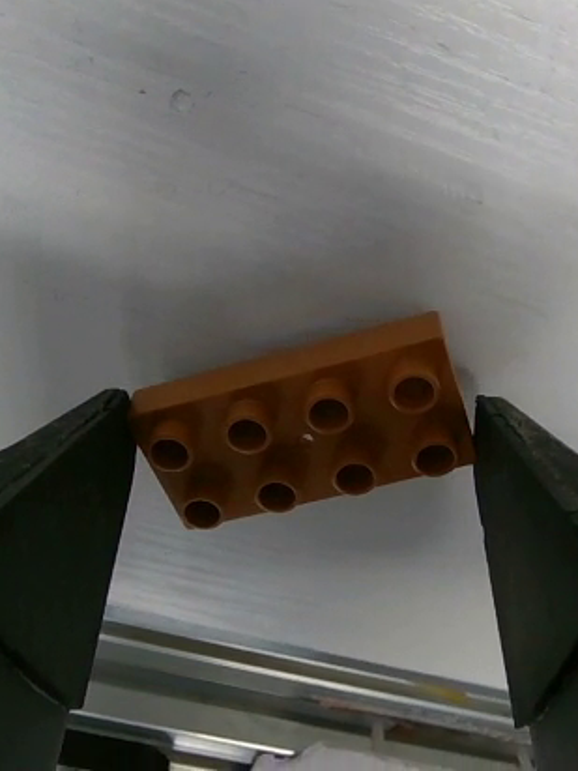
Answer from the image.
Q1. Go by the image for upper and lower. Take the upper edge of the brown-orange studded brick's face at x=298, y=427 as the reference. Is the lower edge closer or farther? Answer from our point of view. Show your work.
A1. Normal (right, down, forward): x=-0.08, y=0.47, z=-0.88
Result: farther

